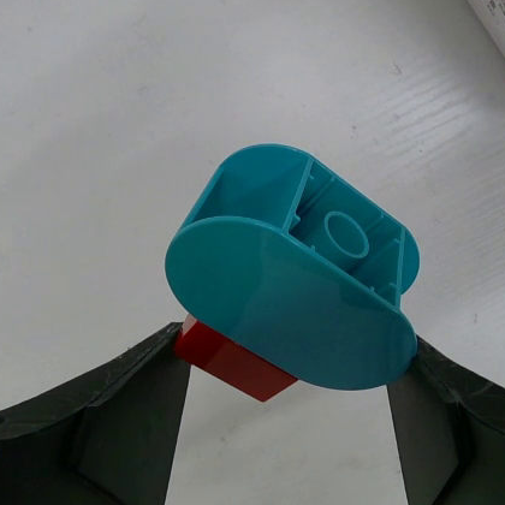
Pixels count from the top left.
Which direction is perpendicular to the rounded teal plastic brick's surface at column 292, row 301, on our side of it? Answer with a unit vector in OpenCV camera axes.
[-0.28, 0.64, -0.71]

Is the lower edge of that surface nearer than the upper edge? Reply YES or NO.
NO

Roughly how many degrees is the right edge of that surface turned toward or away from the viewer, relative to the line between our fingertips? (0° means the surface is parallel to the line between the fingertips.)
12° toward

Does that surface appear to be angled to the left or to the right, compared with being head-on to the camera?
Left

